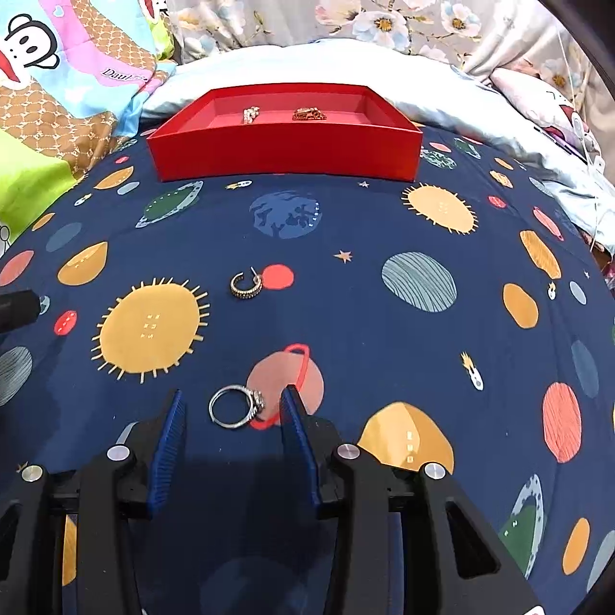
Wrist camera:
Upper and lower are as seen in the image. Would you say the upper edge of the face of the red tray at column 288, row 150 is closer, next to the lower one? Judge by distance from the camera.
Yes
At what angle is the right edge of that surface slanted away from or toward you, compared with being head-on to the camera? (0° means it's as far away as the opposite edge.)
Toward by 2 degrees
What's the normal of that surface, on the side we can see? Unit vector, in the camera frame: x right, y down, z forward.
[-0.04, 0.81, -0.58]
